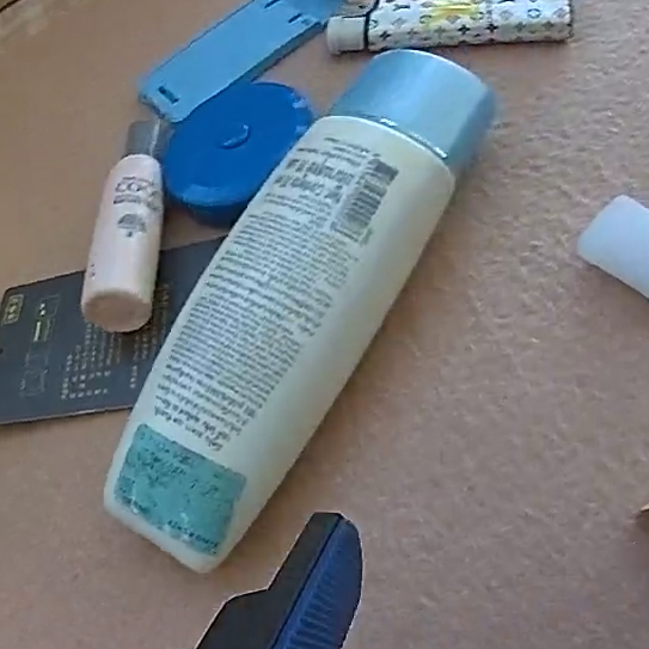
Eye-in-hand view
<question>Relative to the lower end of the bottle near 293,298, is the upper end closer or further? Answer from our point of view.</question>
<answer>Further.</answer>
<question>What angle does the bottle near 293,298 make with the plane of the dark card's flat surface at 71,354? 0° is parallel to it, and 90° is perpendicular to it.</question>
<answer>6°.</answer>
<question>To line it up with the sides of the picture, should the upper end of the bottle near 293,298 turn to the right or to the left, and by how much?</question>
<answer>Turn it 32° left.</answer>
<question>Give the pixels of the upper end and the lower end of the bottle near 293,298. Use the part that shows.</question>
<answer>455,60 and 152,547</answer>
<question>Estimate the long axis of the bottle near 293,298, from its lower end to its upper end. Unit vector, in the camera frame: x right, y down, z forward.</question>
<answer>(0.51, -0.83, 0.21)</answer>
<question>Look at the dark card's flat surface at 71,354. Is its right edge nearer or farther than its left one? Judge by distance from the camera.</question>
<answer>Nearer.</answer>
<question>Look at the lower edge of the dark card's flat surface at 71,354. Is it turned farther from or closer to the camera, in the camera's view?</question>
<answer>Closer.</answer>
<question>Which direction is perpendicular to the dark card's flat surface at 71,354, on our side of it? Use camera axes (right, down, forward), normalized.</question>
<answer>(-0.25, -0.49, -0.83)</answer>
